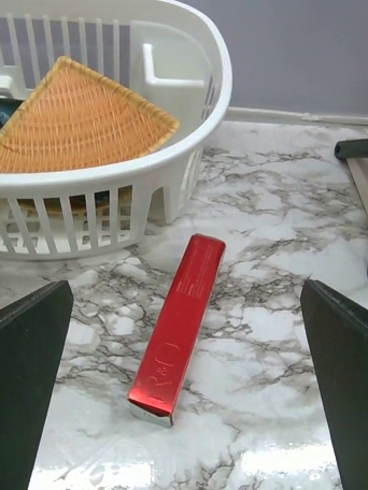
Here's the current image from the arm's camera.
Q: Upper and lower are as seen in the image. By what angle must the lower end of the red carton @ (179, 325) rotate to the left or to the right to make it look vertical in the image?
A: Turn it 19° to the right
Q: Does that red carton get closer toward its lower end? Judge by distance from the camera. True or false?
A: True
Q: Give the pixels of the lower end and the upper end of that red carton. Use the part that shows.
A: (146, 420) and (209, 236)
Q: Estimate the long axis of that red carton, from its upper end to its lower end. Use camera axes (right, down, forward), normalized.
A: (-0.30, 0.78, -0.55)
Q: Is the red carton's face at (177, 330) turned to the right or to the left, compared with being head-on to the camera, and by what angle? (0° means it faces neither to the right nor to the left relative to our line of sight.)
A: 4° to the right
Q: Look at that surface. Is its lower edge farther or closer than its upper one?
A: Closer
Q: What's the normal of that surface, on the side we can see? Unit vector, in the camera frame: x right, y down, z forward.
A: (0.08, -0.56, -0.83)
